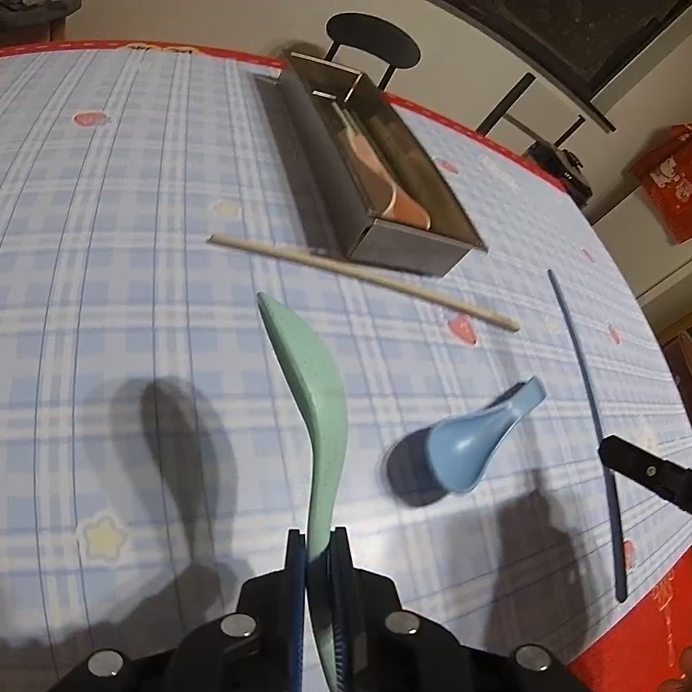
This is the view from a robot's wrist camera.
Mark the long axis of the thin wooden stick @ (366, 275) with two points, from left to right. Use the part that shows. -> (208, 237) and (519, 330)
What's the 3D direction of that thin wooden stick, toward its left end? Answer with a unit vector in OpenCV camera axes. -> [-0.90, -0.20, -0.39]
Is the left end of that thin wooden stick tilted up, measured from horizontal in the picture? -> yes
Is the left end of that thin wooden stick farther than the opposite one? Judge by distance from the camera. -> no
